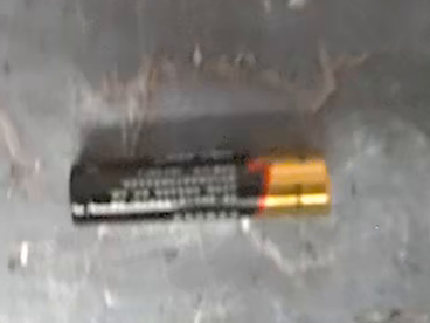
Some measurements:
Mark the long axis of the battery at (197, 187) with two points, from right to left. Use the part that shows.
(329, 184) and (69, 191)
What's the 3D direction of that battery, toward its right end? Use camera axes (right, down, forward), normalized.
x=1.00, y=-0.04, z=0.02
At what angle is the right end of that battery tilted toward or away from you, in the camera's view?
0°
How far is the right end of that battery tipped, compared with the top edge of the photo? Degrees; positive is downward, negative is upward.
-2
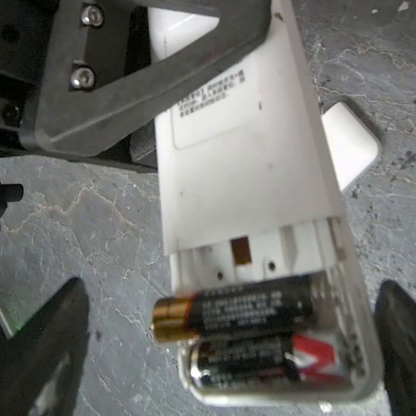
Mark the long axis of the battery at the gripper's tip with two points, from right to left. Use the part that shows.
(331, 294) and (152, 325)
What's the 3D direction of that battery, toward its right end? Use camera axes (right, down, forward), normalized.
x=0.87, y=-0.21, z=-0.45
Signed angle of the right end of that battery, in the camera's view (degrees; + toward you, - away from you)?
25
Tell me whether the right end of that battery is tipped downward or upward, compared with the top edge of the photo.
upward
